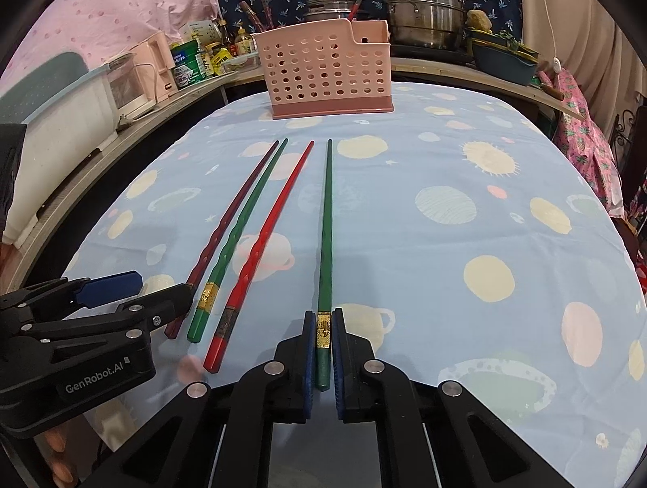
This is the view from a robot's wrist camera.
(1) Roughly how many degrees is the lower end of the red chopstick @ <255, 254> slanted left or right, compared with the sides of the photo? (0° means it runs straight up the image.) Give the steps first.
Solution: Ends: lower <209, 371>; upper <313, 141>
Result: left by 24°
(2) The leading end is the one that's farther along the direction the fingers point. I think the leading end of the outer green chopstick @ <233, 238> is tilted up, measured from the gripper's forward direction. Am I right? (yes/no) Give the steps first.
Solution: Ends: upper <287, 138>; lower <192, 342>
Axis, lower to upper (right, down, forward): x=0.13, y=-0.75, z=0.65
Fingers: x=0.00, y=-0.20, z=0.98
Result: yes
